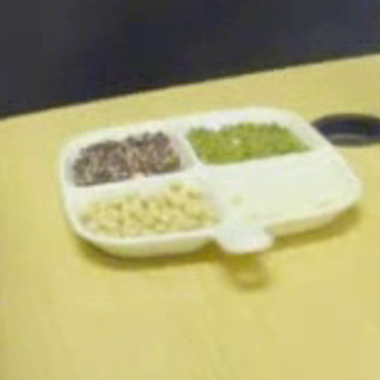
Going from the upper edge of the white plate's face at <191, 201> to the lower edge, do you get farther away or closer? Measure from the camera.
Closer

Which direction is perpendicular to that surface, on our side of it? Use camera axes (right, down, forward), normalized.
x=-0.12, y=-0.87, z=-0.47

